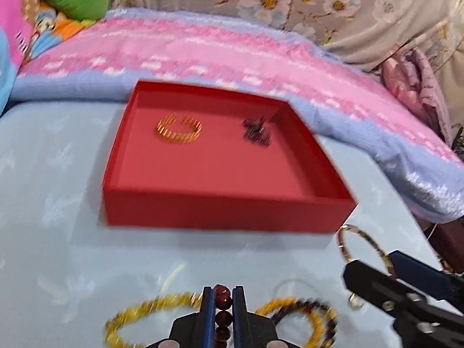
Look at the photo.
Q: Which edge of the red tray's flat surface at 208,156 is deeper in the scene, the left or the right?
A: Right
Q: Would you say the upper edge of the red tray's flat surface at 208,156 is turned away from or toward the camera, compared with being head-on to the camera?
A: Away
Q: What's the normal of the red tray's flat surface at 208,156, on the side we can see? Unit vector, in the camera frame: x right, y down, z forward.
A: [0.24, -0.75, -0.62]
